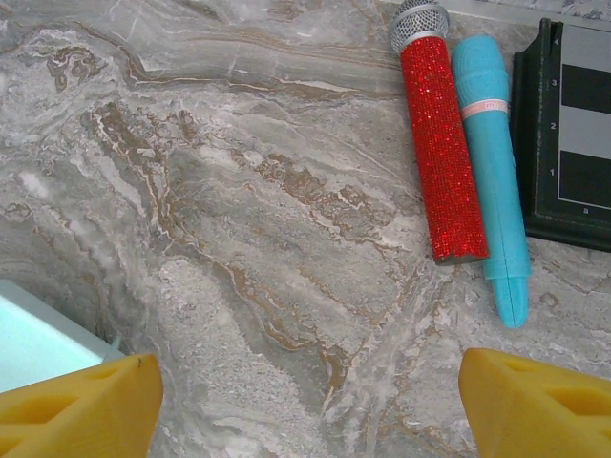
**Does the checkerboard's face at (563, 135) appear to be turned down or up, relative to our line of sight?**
up

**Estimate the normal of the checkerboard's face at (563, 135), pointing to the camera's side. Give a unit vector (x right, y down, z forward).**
x=-0.01, y=-0.26, z=-0.97

